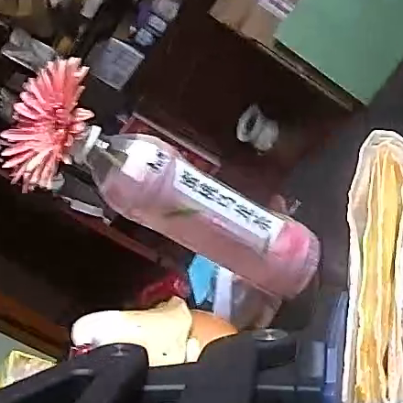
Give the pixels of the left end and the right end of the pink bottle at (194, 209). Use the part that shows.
(76, 141) and (314, 274)
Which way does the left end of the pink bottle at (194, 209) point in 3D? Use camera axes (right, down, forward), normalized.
(-0.84, -0.47, -0.26)
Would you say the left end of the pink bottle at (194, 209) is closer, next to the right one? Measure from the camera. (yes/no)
Yes
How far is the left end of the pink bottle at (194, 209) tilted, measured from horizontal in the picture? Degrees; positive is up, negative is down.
29
